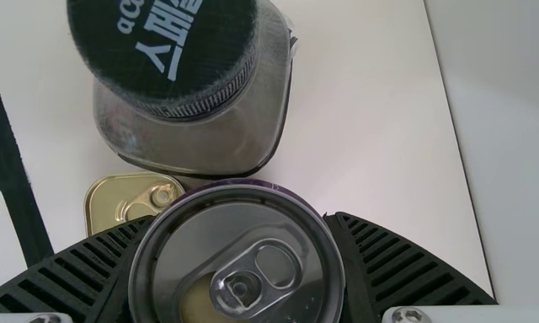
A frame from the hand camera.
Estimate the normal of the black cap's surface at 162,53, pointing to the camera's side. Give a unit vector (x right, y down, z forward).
[0.04, 0.03, -1.00]
